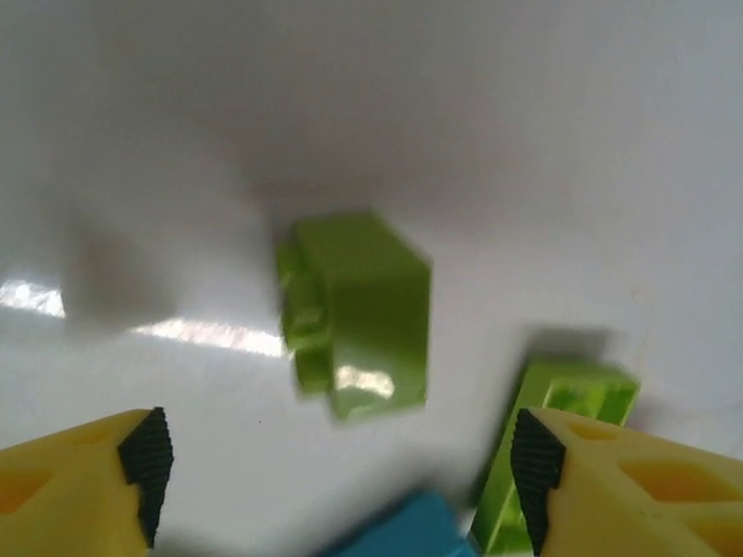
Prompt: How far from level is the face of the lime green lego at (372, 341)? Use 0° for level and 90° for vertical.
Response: 2 degrees

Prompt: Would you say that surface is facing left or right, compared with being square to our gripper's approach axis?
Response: Right

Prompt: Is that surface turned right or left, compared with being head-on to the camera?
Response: Right

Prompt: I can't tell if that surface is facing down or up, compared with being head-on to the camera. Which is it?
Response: Down

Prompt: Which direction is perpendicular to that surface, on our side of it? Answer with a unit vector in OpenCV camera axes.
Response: [0.30, 0.40, -0.87]

